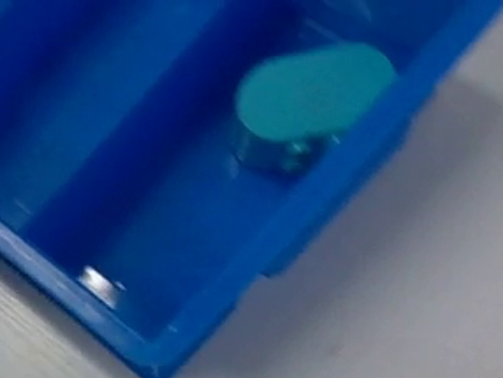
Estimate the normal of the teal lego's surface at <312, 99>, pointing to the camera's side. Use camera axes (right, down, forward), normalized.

[0.08, -0.37, -0.93]

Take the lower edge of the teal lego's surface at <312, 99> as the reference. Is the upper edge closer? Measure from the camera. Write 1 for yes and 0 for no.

0

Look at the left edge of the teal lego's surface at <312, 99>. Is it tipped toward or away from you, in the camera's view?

toward

